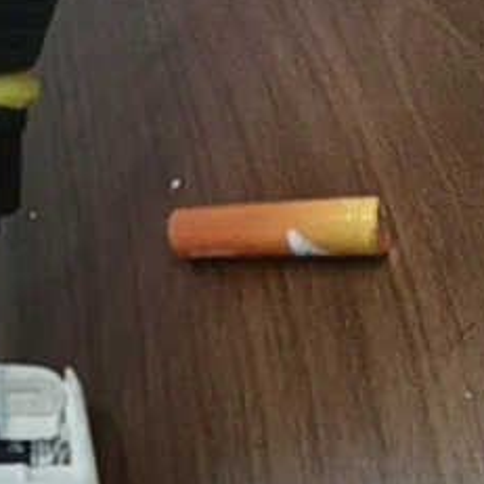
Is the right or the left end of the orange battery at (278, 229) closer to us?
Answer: the right end
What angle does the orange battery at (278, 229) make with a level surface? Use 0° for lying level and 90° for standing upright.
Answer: 1°
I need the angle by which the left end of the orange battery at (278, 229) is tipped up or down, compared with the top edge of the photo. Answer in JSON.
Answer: {"direction": "down", "degrees": 3}
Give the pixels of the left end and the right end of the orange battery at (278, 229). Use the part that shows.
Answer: (169, 236) and (387, 225)
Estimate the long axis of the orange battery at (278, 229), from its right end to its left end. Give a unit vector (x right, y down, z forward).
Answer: [-0.90, 0.06, 0.43]
